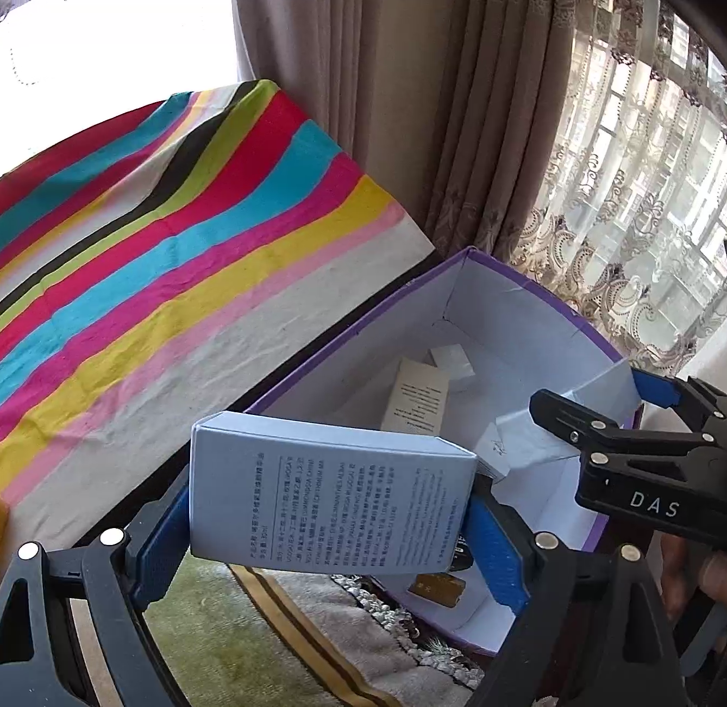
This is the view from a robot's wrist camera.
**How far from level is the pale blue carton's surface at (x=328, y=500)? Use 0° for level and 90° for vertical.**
34 degrees

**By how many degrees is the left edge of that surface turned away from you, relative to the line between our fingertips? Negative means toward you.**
-4

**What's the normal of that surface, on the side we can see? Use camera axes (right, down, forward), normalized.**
[0.19, -0.08, -0.98]

